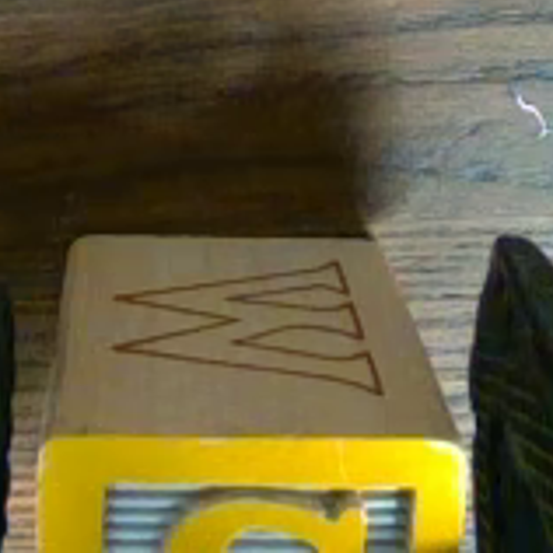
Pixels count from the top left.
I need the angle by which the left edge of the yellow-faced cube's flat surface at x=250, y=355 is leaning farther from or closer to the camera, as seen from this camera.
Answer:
Closer to the camera by 4 degrees
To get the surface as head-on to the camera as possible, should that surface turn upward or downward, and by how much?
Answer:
Turn it downward by 58 degrees
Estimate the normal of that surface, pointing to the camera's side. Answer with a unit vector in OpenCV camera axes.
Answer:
[0.05, -0.88, -0.47]
